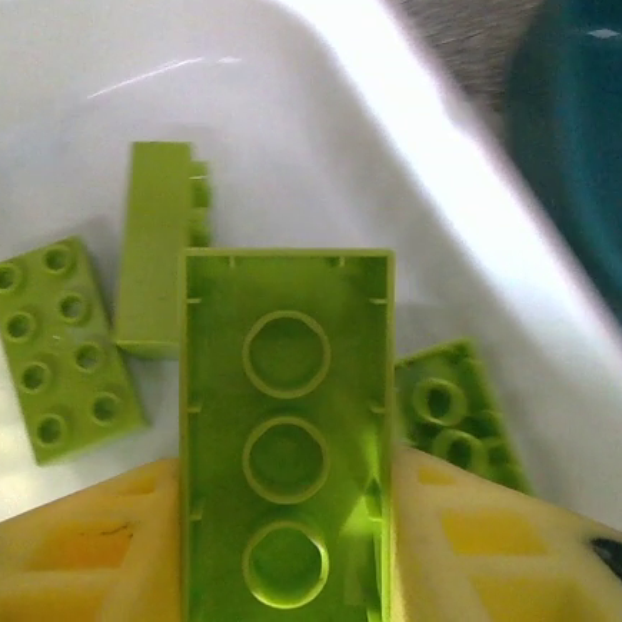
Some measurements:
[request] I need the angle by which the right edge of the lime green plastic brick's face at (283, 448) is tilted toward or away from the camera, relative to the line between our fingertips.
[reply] 1° away.
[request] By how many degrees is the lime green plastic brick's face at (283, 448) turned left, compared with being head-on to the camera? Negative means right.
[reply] -1
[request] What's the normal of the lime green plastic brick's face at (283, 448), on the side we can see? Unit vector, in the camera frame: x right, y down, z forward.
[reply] x=0.06, y=-0.04, z=-1.00
